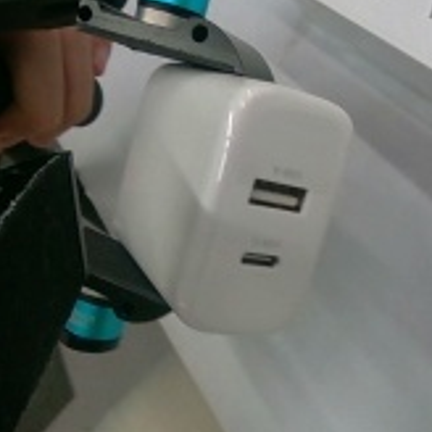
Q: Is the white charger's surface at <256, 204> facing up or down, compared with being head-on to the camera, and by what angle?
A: down by 17°
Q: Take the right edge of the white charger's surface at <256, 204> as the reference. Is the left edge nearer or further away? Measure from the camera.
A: nearer
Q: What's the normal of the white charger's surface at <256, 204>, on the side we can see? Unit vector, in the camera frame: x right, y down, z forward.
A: (0.20, 0.30, -0.93)
